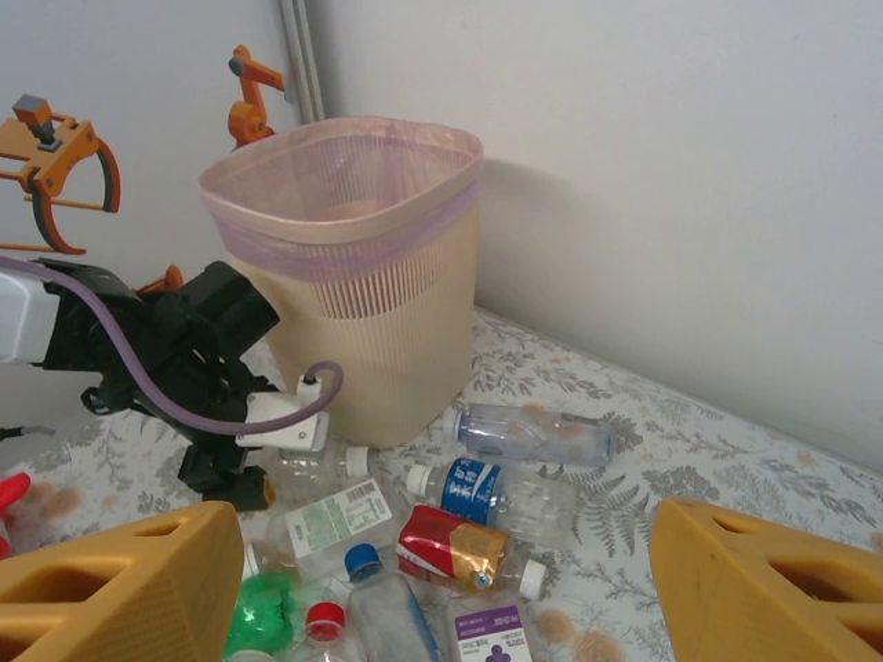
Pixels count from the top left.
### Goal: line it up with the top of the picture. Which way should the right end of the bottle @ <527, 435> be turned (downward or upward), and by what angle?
Turn it up by 6°

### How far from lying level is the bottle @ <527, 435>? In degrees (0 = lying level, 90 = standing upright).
3°

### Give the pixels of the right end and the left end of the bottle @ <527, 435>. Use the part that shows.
<615, 445> and <442, 426>

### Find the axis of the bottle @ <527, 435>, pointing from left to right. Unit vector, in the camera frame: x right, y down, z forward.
x=0.96, y=0.06, z=-0.26

